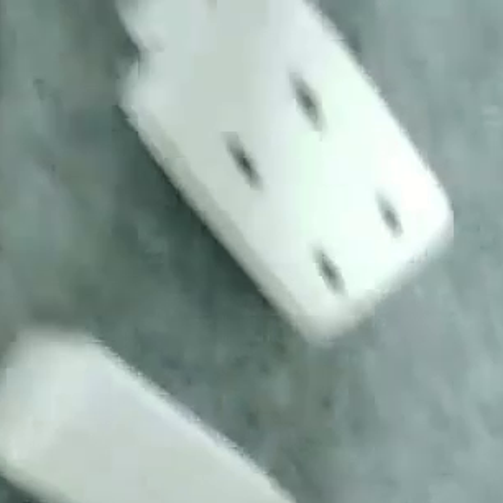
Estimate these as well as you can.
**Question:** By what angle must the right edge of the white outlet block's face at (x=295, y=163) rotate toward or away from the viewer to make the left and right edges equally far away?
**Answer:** Turn it toward the viewer by 29°.

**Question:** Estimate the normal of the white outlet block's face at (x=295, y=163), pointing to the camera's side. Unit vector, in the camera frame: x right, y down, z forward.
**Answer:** [0.43, -0.02, -0.90]

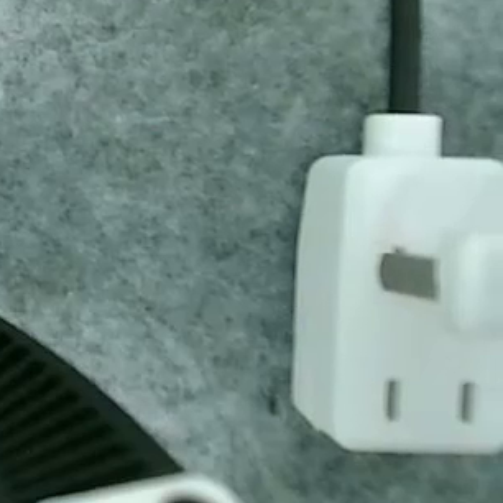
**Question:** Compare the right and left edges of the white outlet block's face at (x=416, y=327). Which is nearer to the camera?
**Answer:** Left.

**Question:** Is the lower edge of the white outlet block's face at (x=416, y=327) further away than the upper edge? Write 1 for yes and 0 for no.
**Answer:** 1

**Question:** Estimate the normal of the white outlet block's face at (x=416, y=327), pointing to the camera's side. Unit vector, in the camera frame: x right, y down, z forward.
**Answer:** [0.22, 0.15, -0.96]

